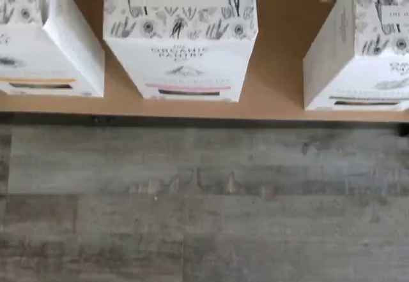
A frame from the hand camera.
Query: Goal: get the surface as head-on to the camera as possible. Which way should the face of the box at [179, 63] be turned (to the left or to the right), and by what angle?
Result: Turn it 5° right.
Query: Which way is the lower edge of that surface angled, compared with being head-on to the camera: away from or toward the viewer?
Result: Away.
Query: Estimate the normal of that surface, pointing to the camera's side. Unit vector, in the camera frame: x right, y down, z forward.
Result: x=-0.01, y=0.99, z=-0.17
